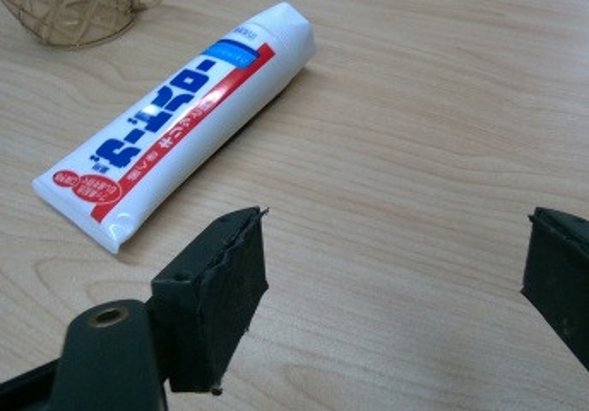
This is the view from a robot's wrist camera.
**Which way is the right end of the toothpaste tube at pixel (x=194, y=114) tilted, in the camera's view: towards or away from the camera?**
Away

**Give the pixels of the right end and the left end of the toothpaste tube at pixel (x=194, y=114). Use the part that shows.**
(x=305, y=18) and (x=68, y=222)

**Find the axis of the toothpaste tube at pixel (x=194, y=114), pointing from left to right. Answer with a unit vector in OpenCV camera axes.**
(0.64, -0.73, 0.24)

